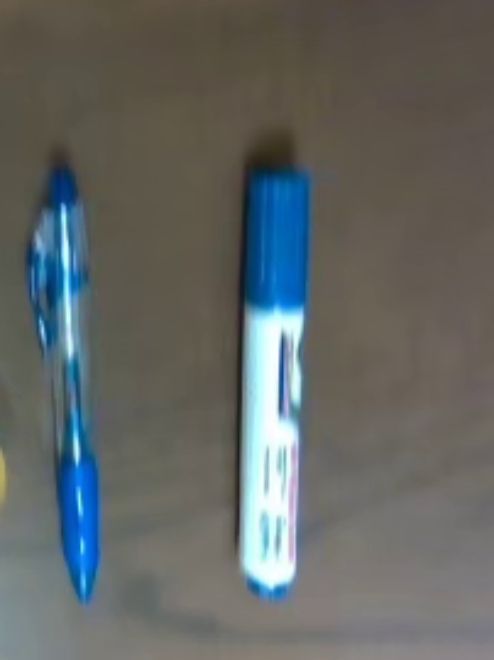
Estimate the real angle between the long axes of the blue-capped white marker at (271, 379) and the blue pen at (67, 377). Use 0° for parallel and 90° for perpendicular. 1°.
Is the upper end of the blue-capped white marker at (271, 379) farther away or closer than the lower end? Closer.
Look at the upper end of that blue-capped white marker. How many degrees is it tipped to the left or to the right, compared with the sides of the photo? Right by 2°.
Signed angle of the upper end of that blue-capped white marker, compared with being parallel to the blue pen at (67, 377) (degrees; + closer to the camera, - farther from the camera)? 0
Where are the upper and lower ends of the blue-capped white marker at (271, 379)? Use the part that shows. (278, 169) and (263, 596)
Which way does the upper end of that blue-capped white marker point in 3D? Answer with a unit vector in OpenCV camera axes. (0.03, -0.92, -0.40)
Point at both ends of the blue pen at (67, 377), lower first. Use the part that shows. (85, 600) and (50, 168)
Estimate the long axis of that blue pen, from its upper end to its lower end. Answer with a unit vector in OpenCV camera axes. (-0.01, 0.92, 0.40)
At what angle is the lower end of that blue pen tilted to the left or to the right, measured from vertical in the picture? Right by 5°.
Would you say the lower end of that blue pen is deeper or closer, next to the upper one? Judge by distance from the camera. Deeper.
